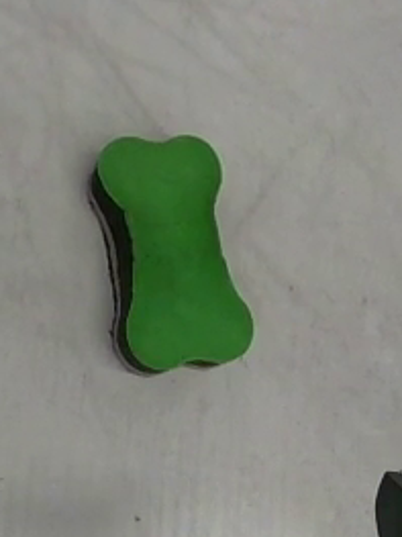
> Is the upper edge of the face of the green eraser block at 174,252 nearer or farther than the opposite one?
Farther.
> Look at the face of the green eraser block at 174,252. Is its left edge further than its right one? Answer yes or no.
No.
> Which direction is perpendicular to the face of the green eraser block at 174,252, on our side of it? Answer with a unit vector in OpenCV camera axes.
x=0.32, y=-0.31, z=-0.90
